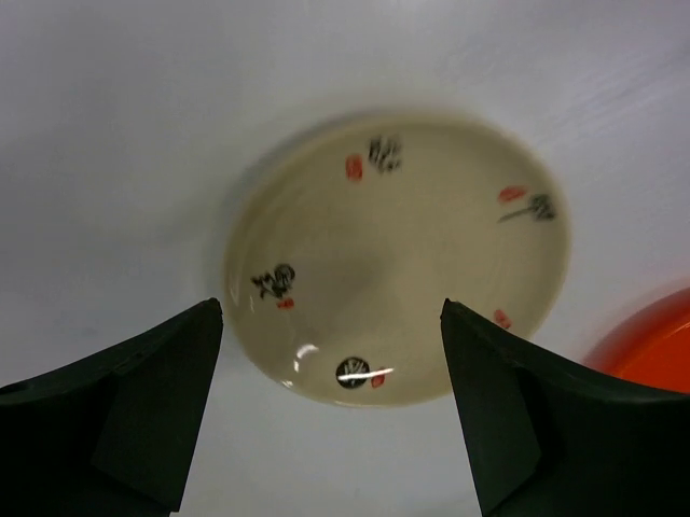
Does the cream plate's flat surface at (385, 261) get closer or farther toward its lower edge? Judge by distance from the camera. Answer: Farther
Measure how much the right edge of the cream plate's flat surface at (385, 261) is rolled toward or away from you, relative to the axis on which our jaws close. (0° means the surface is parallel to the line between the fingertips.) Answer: Away by 7 deg
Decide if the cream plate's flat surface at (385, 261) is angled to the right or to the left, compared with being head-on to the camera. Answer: Right
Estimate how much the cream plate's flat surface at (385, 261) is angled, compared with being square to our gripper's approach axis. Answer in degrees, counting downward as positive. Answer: -18
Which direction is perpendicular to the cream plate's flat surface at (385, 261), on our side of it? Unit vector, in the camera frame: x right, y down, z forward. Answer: (0.11, 0.52, -0.85)
